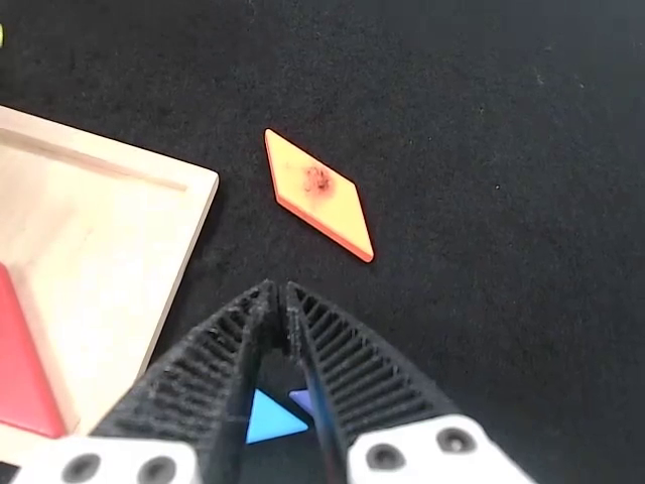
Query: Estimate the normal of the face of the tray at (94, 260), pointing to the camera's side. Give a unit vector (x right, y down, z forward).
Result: x=0.16, y=-0.39, z=-0.91
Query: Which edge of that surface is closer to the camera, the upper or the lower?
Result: Lower
